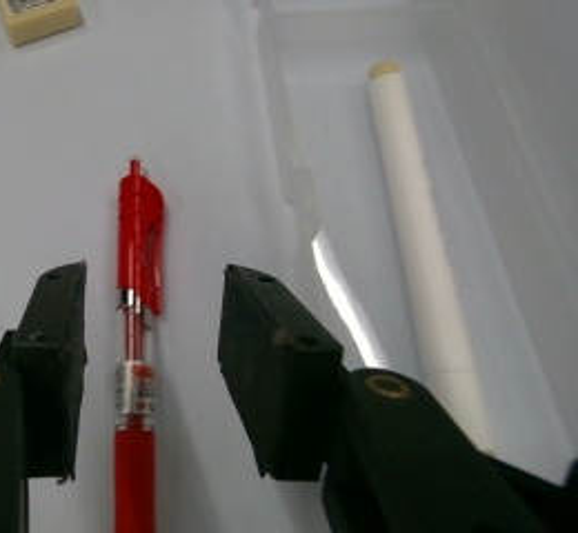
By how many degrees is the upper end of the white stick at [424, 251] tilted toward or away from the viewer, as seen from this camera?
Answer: Away by 26 deg.
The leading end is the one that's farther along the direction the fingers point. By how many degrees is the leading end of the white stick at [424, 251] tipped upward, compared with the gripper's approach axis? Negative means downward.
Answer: 49
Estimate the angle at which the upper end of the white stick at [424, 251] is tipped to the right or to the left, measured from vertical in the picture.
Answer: Left by 13 deg.
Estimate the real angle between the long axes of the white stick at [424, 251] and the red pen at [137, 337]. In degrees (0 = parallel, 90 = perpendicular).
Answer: 1 deg.
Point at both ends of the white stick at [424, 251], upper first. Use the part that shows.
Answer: [379, 63] and [470, 453]
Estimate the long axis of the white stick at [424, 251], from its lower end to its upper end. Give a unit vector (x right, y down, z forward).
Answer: [-0.09, -0.92, 0.39]
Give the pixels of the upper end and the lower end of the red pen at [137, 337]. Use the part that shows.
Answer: [143, 161] and [130, 532]
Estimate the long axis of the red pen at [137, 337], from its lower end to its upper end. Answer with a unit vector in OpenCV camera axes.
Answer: [-0.09, -0.91, 0.40]
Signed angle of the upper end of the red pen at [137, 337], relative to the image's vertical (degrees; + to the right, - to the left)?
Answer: 2
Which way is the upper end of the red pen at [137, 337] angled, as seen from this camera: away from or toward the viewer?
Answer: Away.
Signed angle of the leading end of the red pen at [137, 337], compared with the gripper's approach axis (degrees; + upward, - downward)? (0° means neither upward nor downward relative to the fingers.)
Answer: 48
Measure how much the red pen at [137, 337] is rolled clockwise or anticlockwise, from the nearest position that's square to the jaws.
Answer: Clockwise by 4 deg.
